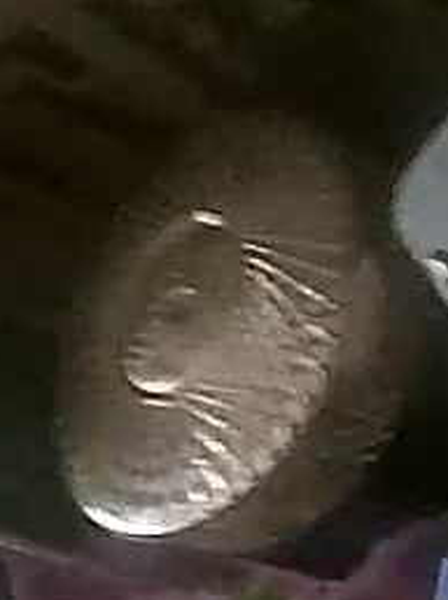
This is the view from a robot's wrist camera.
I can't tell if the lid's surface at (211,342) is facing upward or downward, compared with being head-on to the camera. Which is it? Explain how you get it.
Normal (right, down, forward): x=-0.72, y=-0.21, z=-0.66
Result: Up
